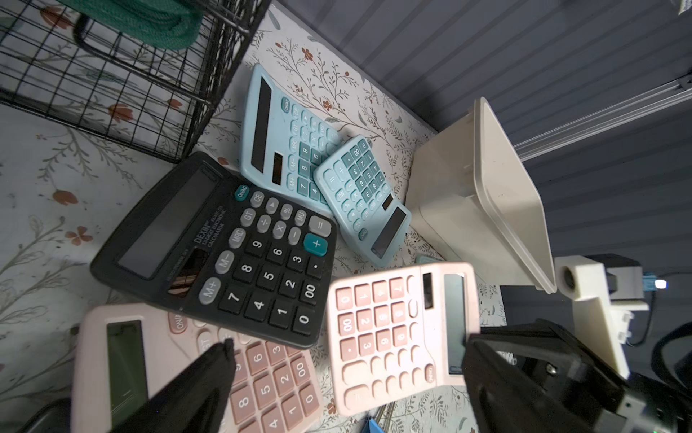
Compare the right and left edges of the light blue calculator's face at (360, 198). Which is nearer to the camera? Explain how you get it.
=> Normal (right, down, forward): x=0.69, y=-0.17, z=-0.70
Result: the left edge
